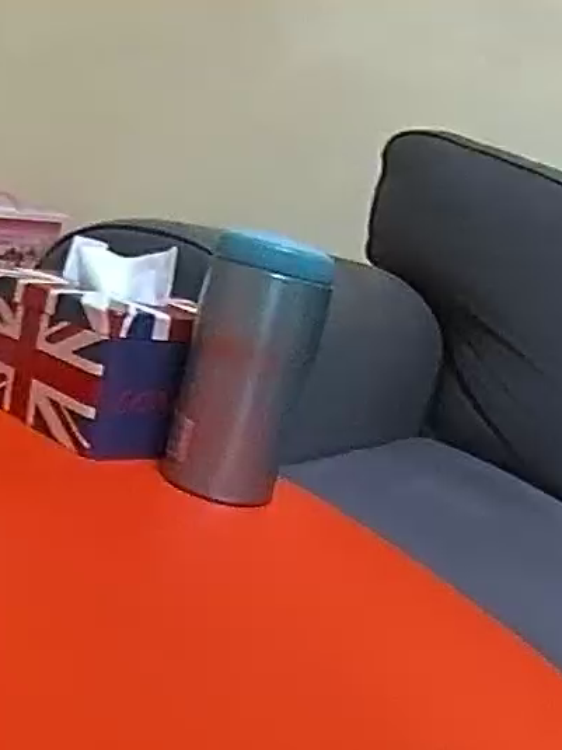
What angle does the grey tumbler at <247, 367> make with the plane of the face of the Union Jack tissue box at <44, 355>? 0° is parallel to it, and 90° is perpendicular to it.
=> 2 degrees
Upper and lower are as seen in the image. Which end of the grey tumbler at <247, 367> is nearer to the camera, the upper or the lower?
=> The upper end
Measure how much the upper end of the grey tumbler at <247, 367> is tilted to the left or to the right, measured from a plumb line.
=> To the right by 1 degree
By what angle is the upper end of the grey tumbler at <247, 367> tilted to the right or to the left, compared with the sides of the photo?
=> To the right by 16 degrees
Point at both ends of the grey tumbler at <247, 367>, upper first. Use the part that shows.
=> <284, 238> and <209, 498>
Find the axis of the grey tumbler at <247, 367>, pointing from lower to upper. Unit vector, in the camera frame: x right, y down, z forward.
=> [0.29, -0.94, -0.17]
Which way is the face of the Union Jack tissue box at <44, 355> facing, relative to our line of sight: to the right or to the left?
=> To the left
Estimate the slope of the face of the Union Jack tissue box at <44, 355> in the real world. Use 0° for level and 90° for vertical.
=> 89 degrees
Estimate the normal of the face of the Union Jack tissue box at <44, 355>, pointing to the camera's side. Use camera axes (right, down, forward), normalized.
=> [-0.70, -0.06, -0.71]
